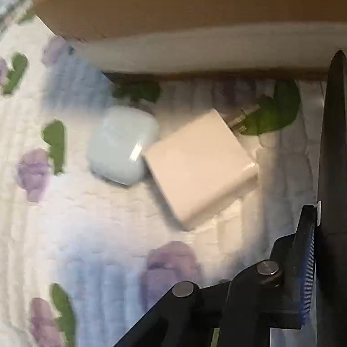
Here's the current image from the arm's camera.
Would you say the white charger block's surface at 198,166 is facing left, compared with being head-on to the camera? yes
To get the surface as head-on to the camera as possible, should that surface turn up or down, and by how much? turn it down by 24 degrees
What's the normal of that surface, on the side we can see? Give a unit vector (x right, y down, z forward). (-0.29, -0.37, -0.88)
